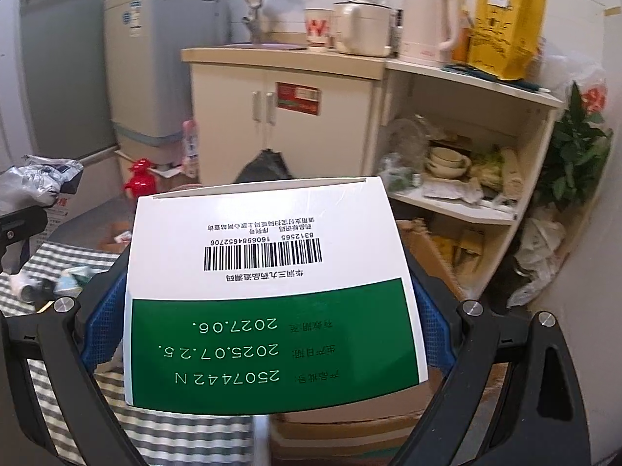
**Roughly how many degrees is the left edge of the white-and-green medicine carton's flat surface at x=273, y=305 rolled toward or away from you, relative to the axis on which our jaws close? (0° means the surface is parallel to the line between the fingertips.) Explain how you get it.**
Normal (right, down, forward): (0.10, -0.42, -0.90)
Line between the fingertips: (0.99, -0.01, 0.14)
Result: Away by 1 degree.

